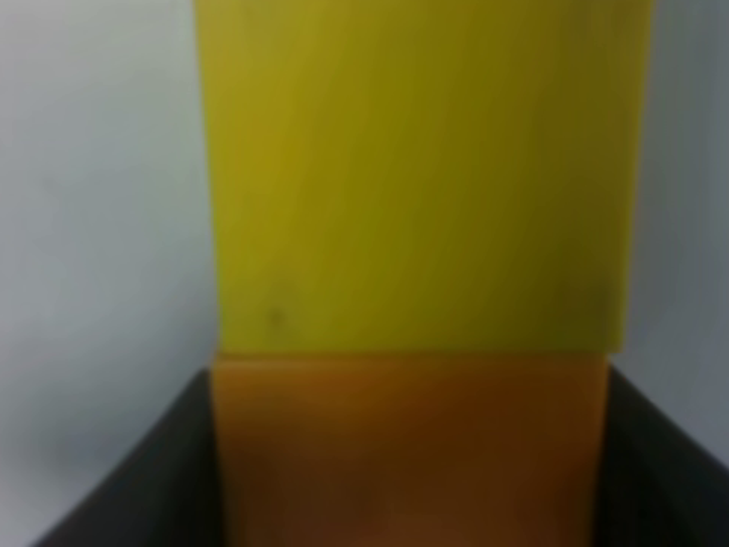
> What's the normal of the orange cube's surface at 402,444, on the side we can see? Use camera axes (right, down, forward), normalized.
x=-0.02, y=0.43, z=-0.90
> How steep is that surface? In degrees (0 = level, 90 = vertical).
3 degrees
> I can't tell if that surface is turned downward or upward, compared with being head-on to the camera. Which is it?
down
